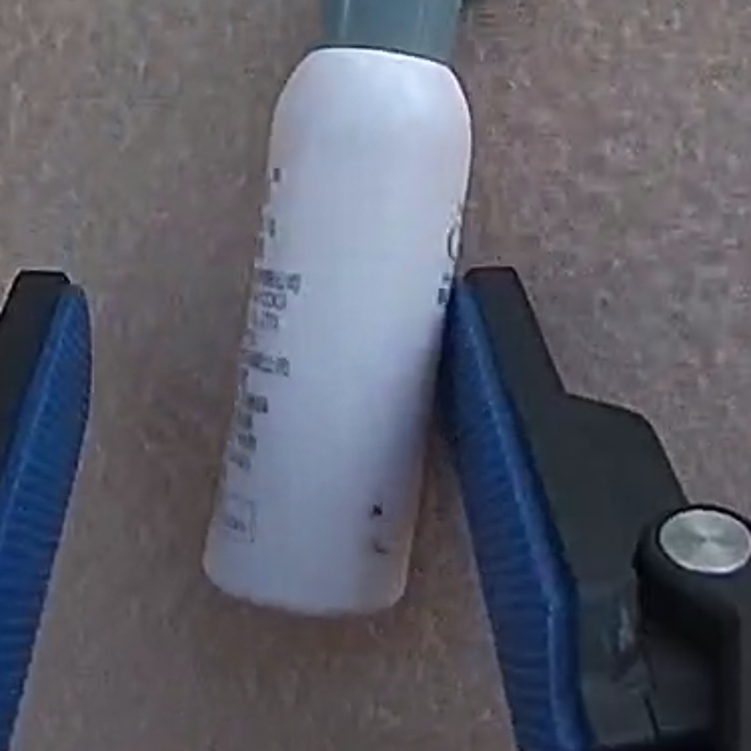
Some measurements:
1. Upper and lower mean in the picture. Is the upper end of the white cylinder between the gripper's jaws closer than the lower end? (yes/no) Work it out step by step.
Ends: upper x=382, y=50; lower x=297, y=612
Axis, lower to upper (right, down, forward): (0.14, -0.98, -0.17)
Result: Yes.
